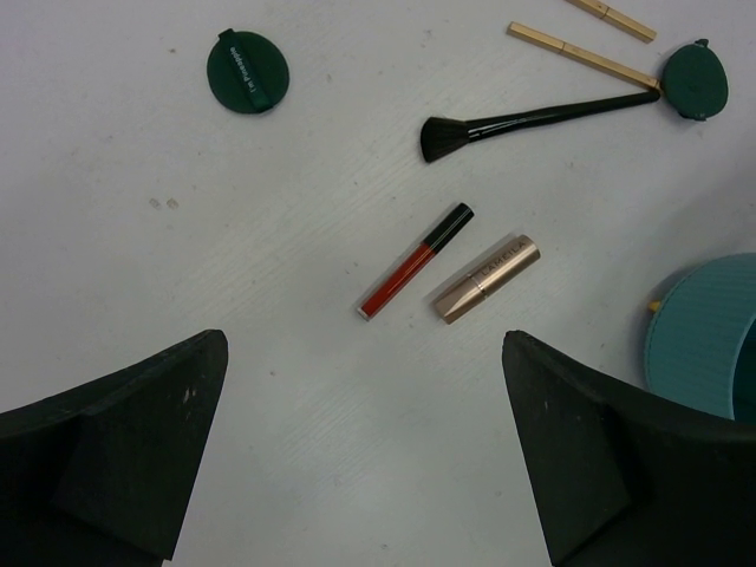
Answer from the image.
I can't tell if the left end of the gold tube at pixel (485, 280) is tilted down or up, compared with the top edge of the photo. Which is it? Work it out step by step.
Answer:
Ends: left (439, 315); right (534, 243)
Result: down
